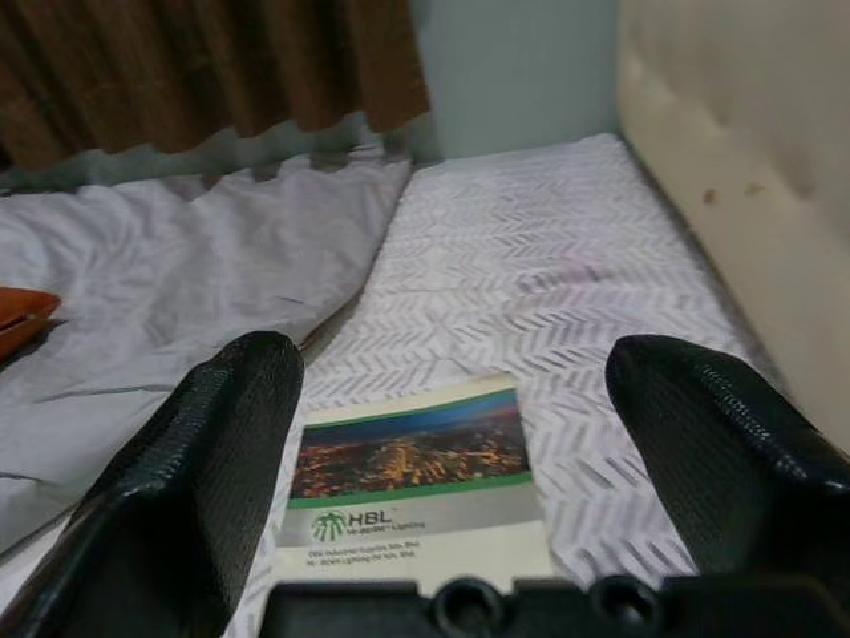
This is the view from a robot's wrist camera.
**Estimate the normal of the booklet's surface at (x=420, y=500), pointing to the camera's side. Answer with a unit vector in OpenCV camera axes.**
(-0.20, -0.78, -0.59)

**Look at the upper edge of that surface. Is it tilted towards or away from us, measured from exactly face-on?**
Away from us.

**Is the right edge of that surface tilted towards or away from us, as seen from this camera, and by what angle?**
Towards us by 15°.

